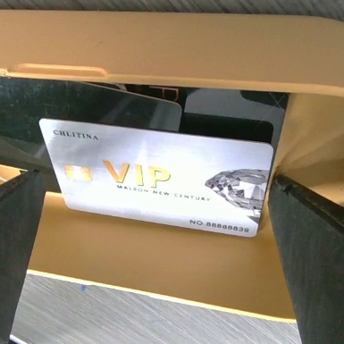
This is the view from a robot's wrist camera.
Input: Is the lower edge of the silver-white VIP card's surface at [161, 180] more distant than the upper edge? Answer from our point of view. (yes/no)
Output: Yes.
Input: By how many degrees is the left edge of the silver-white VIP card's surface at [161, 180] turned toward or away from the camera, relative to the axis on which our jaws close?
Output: 14° away.
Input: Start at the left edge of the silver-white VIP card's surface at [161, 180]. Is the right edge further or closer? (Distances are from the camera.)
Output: Closer.
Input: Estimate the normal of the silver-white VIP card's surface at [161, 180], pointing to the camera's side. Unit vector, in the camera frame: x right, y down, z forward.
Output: [-0.22, 0.72, -0.66]
